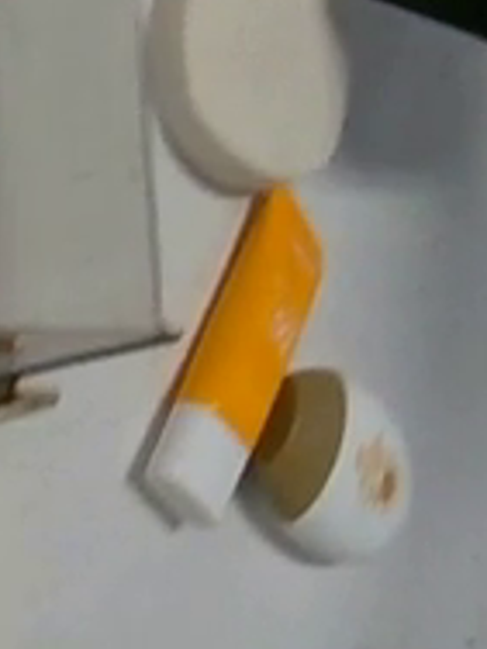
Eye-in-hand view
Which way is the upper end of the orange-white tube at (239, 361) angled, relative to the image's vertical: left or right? Right.
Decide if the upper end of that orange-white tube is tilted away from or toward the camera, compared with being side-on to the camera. Away.
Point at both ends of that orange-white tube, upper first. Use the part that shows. (304, 192) and (178, 520)
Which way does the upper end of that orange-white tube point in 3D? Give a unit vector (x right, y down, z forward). (0.28, -0.82, 0.50)
